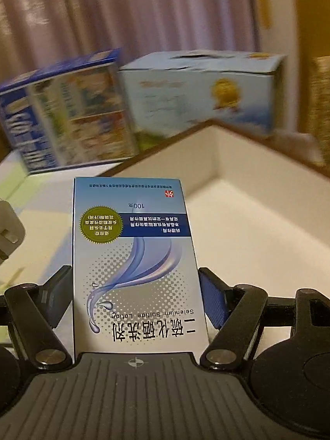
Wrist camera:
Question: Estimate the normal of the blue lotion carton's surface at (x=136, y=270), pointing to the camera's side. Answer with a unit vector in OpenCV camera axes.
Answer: x=0.19, y=-0.49, z=-0.85

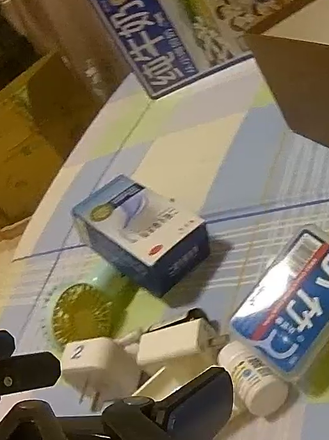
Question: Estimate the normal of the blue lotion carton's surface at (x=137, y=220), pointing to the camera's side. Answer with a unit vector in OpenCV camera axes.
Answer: x=-0.19, y=-0.74, z=-0.64

